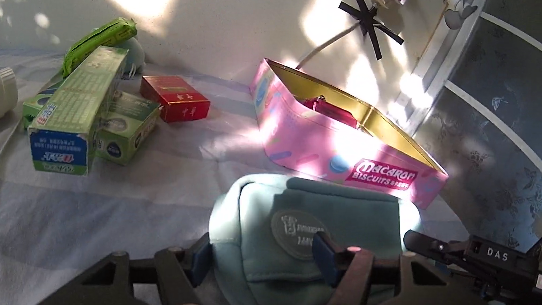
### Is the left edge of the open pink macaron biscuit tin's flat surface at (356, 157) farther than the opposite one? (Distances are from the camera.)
no

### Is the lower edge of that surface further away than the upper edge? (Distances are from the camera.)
yes

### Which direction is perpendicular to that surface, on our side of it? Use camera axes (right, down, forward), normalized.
(0.13, 0.53, -0.84)

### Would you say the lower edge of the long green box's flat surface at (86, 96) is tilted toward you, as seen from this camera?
yes

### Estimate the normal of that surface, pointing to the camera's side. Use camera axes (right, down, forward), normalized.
(0.42, -0.80, -0.43)

